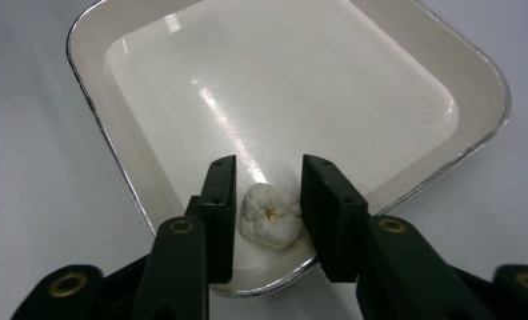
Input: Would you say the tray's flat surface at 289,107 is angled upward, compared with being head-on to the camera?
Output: Yes
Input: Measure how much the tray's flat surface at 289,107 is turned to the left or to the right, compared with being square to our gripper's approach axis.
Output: 3 deg left
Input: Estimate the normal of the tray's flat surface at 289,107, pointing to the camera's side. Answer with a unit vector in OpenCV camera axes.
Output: [0.03, -0.41, -0.91]
